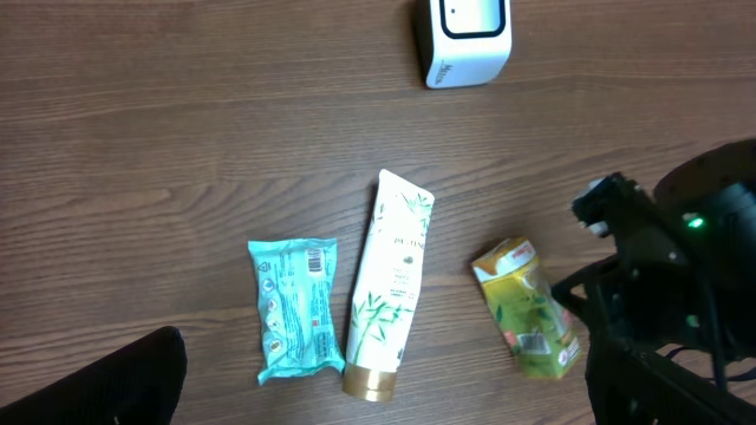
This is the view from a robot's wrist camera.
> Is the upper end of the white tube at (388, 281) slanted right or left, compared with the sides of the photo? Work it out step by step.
Ends: upper (407, 174); lower (366, 399)
Result: Right
